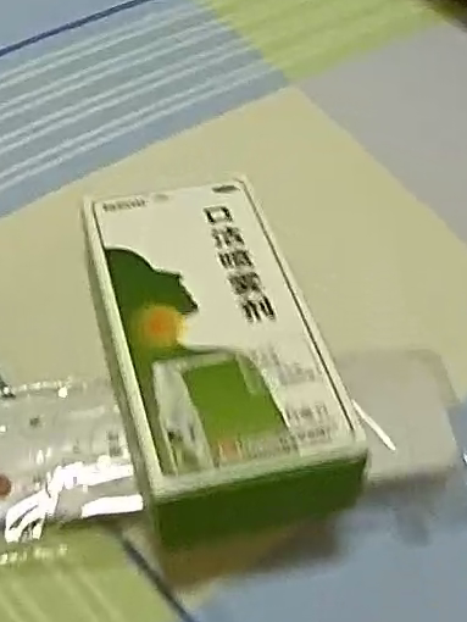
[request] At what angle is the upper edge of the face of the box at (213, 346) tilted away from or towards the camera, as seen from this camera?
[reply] 40° away
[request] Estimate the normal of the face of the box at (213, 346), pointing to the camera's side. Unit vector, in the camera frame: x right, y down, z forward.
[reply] [0.04, -0.68, -0.73]
